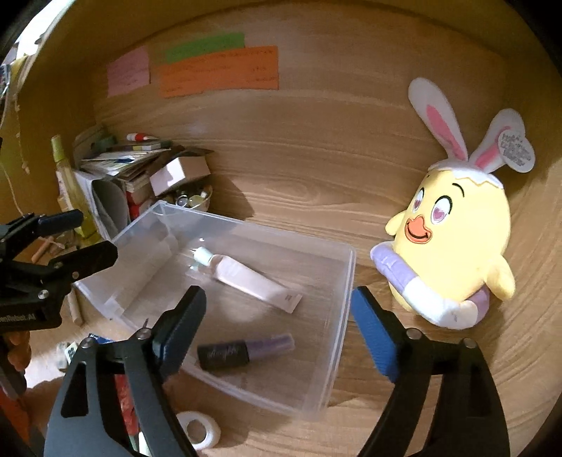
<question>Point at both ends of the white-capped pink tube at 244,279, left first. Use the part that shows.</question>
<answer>192,250 and 298,305</answer>
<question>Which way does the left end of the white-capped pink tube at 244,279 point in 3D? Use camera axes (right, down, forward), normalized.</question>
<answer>x=-0.89, y=-0.36, z=0.29</answer>
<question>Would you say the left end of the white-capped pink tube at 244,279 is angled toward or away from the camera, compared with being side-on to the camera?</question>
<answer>away</answer>
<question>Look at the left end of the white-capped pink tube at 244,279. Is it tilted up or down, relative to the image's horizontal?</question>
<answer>up</answer>
